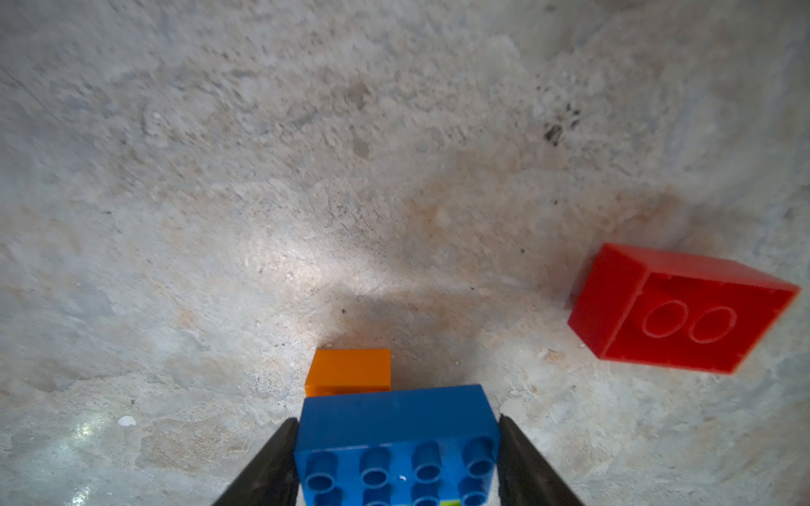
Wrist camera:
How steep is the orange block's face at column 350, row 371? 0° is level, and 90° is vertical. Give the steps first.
Normal (right, down, forward): x=0.02, y=-0.95, z=-0.30
Up: x=0.02, y=0.35, z=-0.94
Result: 87°
